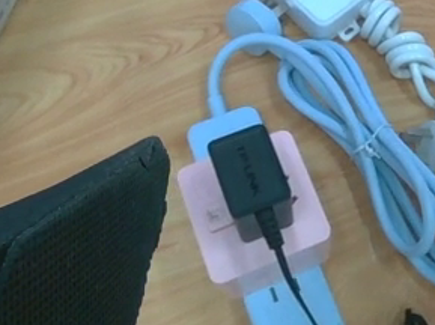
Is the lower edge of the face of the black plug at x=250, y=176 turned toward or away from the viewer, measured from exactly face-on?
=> Toward the viewer
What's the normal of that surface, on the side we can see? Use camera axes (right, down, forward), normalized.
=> [-0.16, -0.28, -0.95]
